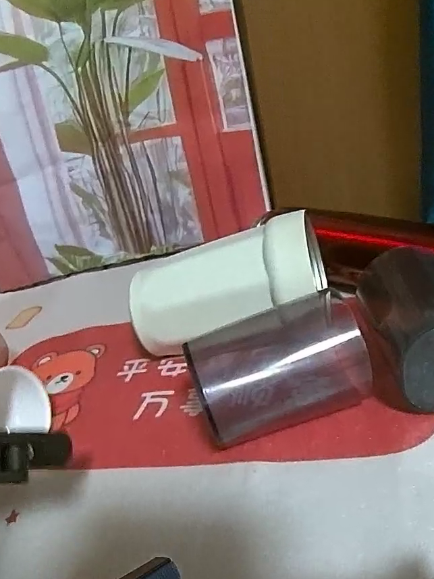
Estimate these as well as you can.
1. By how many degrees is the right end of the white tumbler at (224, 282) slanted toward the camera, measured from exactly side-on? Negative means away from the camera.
20
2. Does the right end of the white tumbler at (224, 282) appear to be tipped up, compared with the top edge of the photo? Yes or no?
Yes
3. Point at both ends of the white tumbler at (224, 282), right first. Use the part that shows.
(319, 243) and (132, 326)
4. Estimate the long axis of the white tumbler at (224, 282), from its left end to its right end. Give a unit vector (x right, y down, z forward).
(0.86, -0.37, -0.34)
